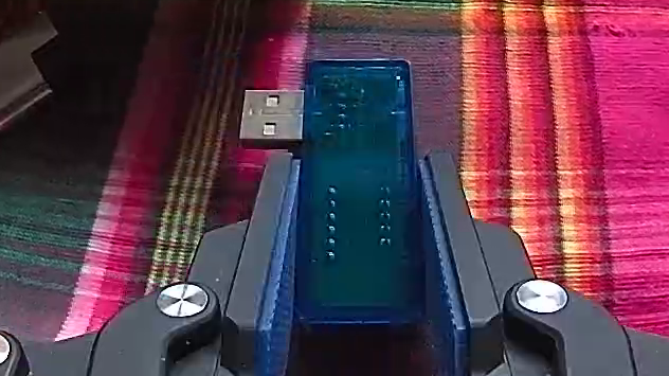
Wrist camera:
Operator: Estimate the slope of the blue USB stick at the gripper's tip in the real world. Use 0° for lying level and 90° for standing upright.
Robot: 12°
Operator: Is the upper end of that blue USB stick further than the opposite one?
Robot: Yes
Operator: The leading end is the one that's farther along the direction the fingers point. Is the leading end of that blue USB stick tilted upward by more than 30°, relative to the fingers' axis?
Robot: Yes
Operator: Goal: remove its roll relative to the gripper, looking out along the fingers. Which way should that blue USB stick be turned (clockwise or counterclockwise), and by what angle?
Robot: Turn it 5° clockwise
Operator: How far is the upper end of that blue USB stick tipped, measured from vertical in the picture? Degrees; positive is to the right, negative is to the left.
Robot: -4
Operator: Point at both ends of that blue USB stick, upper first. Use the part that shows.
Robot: (351, 59) and (368, 329)
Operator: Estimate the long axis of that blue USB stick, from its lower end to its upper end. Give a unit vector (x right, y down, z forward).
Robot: [-0.05, -0.98, 0.19]
